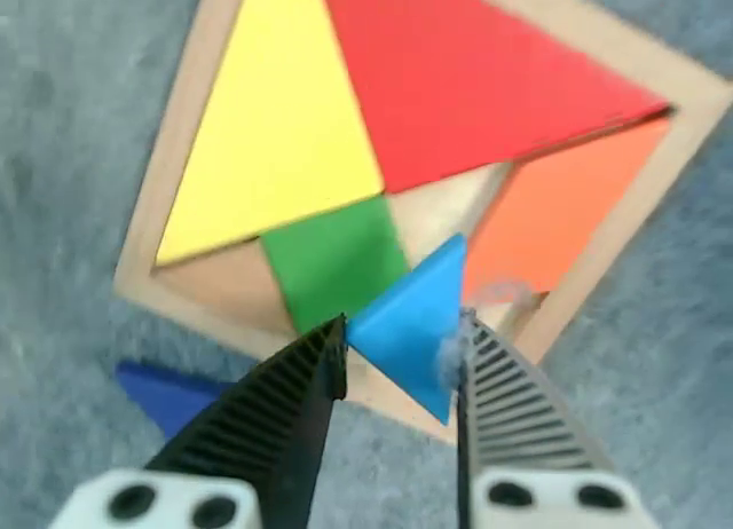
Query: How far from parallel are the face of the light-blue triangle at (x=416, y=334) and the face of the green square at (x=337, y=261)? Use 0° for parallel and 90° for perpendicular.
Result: 6 degrees
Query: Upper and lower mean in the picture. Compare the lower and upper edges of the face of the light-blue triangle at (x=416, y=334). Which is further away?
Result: The lower edge
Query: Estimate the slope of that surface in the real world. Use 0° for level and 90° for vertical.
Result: 5 degrees
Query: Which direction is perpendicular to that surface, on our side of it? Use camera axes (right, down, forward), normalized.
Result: (0.01, 0.38, -0.92)
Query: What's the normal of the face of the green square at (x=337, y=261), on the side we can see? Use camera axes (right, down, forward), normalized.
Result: (-0.09, 0.38, -0.92)
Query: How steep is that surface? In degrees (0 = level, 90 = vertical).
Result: 1 degree
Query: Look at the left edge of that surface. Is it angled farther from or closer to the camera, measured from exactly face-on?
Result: Farther from the camera
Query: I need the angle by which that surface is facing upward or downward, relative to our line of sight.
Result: Downward by 22 degrees
